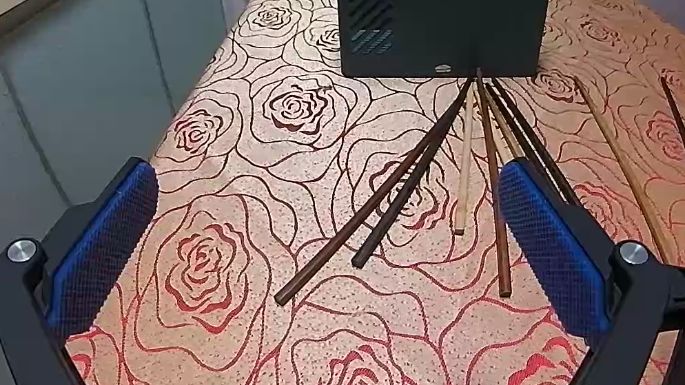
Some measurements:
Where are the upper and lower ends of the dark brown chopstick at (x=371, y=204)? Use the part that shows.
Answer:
(x=459, y=98) and (x=276, y=302)
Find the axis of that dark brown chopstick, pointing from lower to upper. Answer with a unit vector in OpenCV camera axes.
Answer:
[0.59, -0.61, 0.53]
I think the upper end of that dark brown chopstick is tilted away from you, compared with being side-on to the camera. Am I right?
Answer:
Yep.
